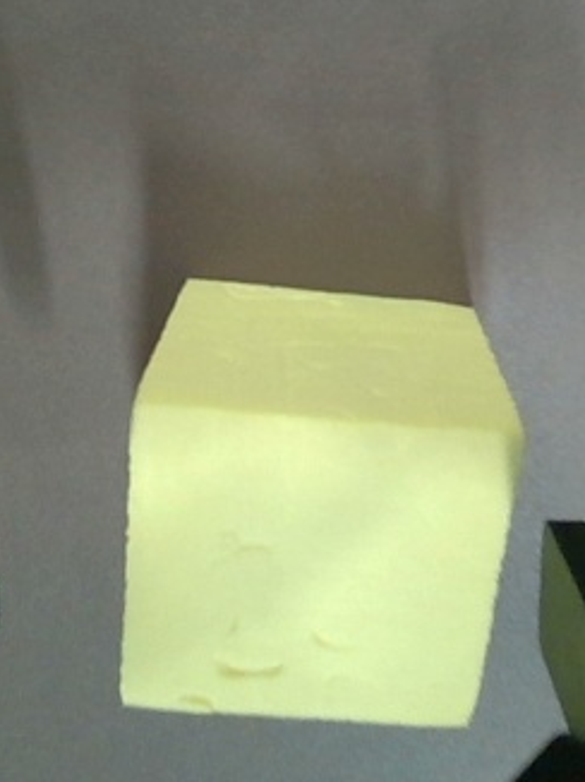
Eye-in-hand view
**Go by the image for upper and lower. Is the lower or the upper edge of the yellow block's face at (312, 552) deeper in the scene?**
Lower

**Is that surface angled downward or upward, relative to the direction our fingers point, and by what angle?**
Down by 10 degrees

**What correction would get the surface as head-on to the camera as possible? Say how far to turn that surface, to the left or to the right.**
Turn it right by 1 degree

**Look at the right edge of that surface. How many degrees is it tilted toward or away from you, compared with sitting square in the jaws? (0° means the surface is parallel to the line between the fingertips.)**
0 degrees

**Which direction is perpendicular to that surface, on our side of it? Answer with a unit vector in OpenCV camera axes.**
[-0.03, 0.43, -0.90]

